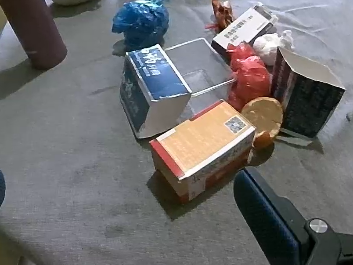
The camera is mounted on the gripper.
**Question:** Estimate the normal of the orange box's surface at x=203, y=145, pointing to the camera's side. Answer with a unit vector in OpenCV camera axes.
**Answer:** (-0.05, -0.59, -0.81)

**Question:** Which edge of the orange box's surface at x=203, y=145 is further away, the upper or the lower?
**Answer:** The upper edge.

